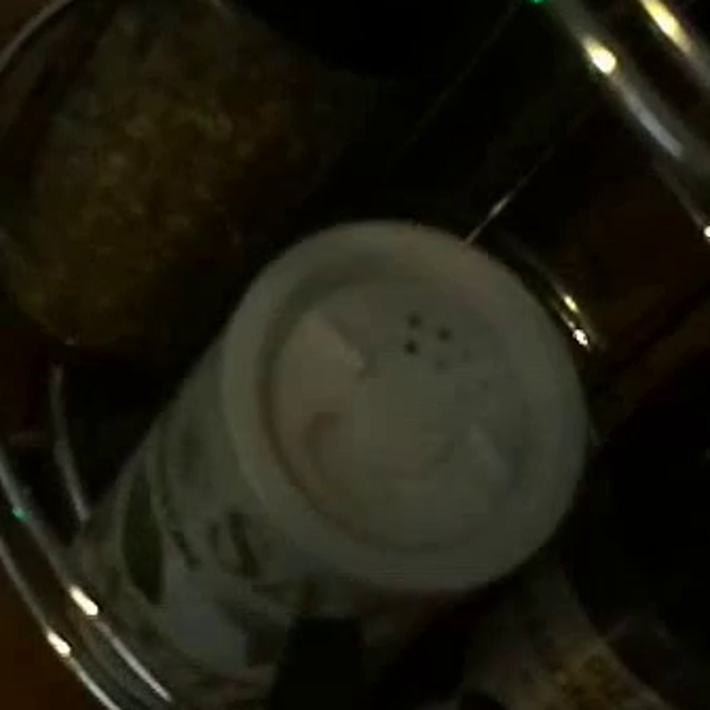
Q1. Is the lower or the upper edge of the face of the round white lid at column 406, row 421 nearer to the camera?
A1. Lower

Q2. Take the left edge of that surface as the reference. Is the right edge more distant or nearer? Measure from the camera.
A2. More distant

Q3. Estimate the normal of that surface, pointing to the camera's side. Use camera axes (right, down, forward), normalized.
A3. [0.22, -0.34, -0.91]

